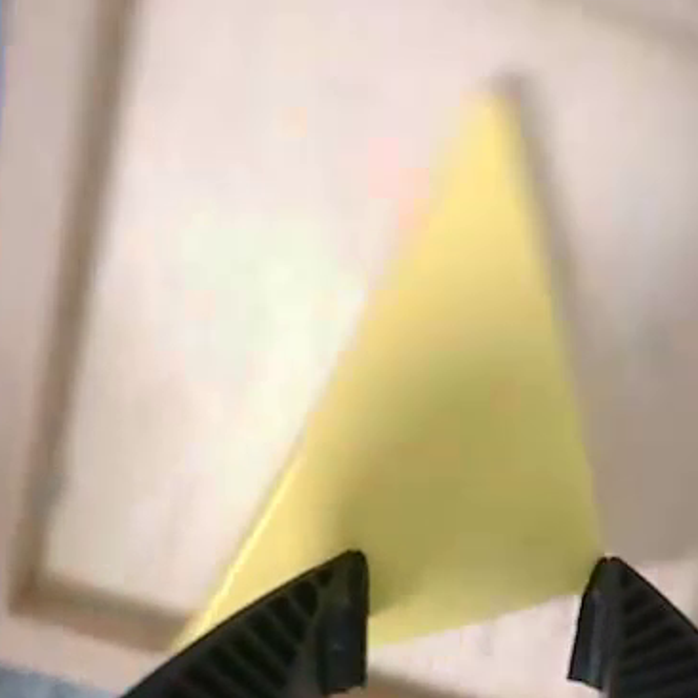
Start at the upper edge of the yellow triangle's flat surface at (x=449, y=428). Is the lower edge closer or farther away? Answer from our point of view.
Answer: farther away
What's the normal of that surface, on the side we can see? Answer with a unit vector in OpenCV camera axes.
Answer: x=-0.08, y=0.33, z=-0.94
